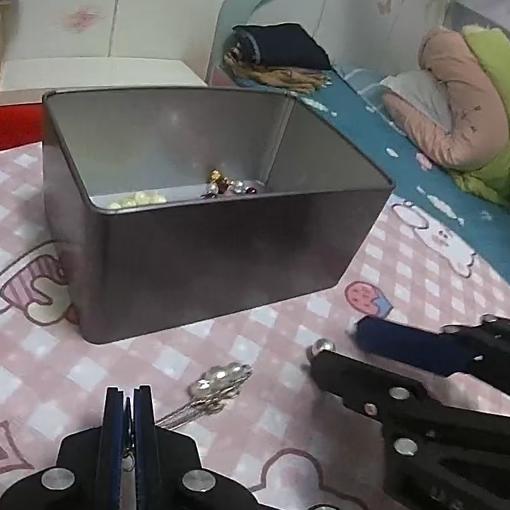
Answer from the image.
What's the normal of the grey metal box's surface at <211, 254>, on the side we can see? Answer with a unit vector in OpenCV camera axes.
x=0.48, y=0.70, z=-0.53
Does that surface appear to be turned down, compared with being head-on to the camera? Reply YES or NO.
YES
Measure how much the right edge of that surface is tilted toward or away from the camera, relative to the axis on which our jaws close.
18 degrees away from the camera
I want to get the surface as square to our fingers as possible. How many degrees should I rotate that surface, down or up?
turn it 37 degrees up
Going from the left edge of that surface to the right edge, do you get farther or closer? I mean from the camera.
farther
